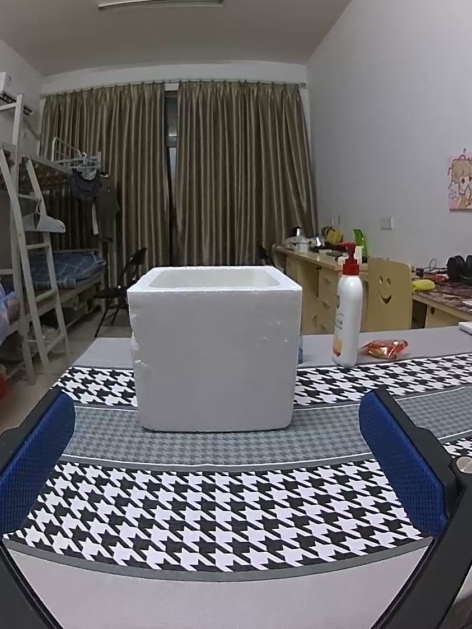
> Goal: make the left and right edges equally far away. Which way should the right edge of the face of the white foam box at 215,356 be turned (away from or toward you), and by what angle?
turn it toward me by 1 deg
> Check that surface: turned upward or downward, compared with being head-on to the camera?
down
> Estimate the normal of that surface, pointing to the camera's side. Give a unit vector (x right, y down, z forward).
x=0.07, y=0.26, z=-0.96
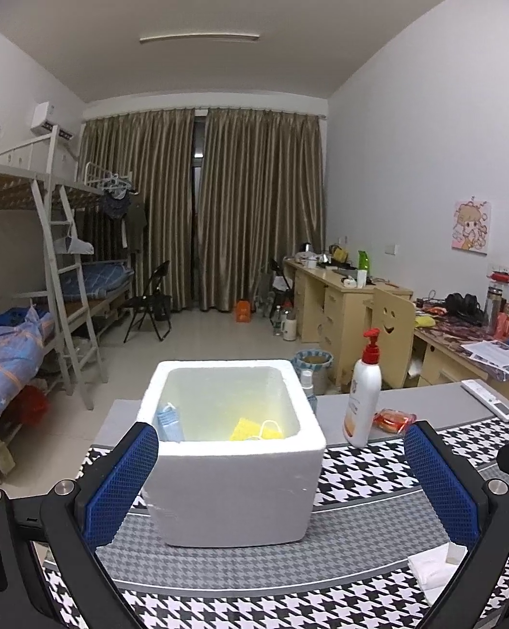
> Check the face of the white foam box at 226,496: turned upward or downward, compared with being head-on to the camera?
down
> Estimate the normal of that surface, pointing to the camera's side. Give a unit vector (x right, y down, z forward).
x=0.08, y=0.28, z=-0.96
